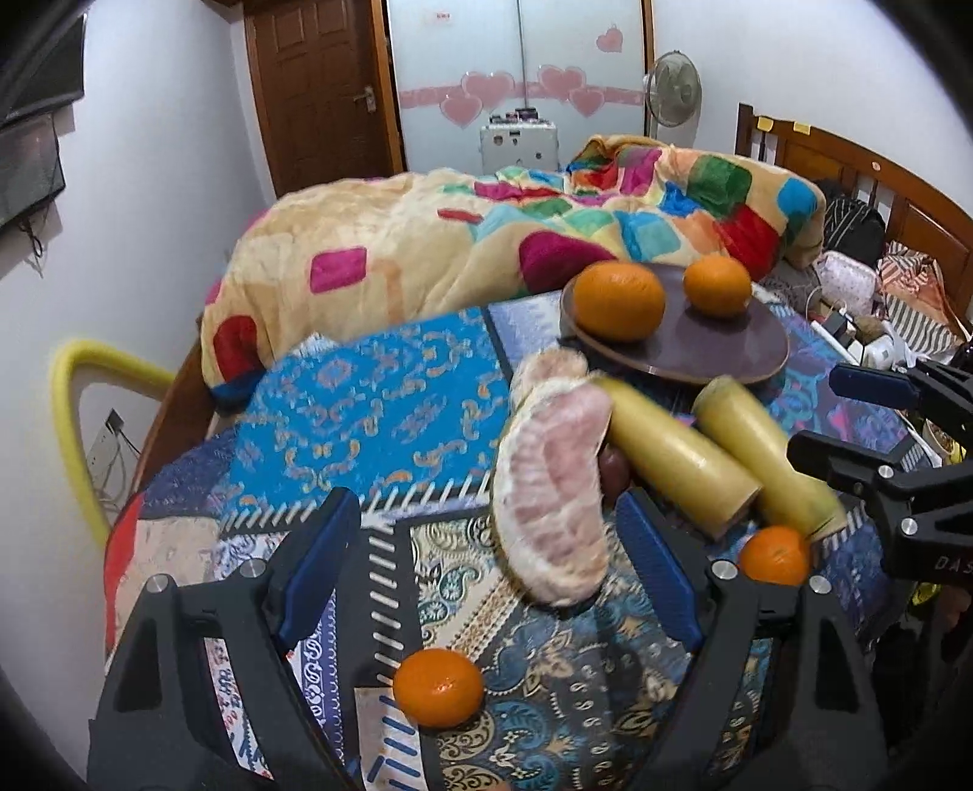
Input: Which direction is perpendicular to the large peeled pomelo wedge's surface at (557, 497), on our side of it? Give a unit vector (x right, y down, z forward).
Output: [-0.01, -0.56, -0.83]
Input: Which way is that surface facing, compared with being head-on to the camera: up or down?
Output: up
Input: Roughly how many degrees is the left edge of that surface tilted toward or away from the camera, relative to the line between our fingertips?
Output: 1 deg away
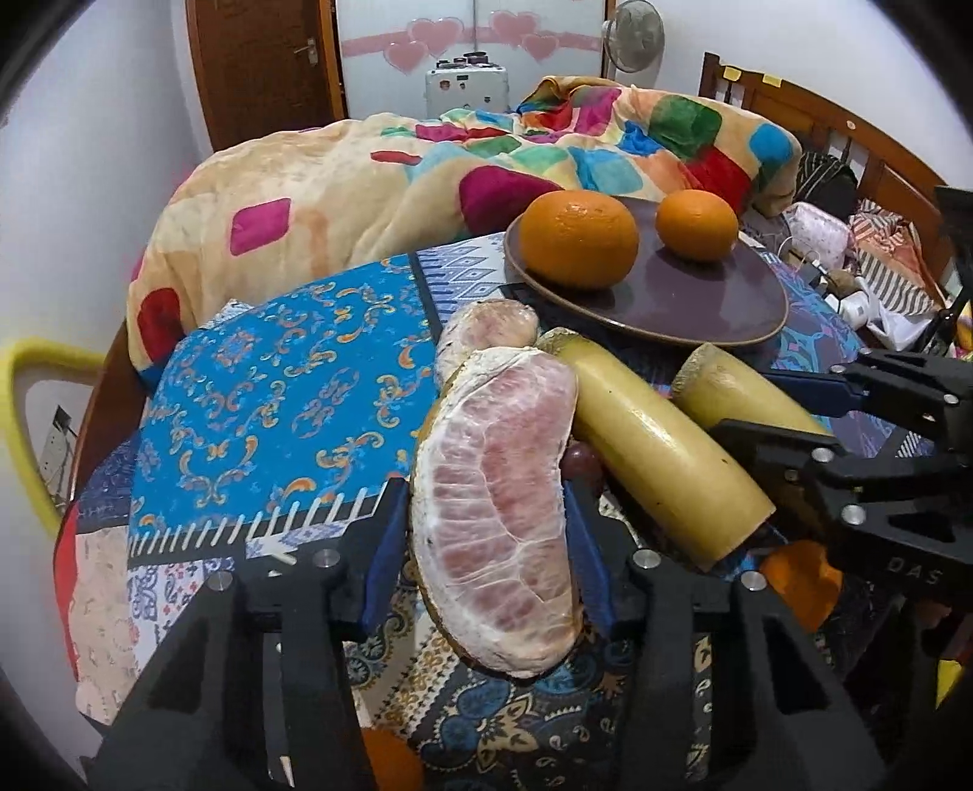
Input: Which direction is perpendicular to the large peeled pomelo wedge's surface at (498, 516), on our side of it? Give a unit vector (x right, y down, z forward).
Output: [0.05, -0.47, -0.88]
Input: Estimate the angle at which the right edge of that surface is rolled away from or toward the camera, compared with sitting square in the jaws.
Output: 2 deg away
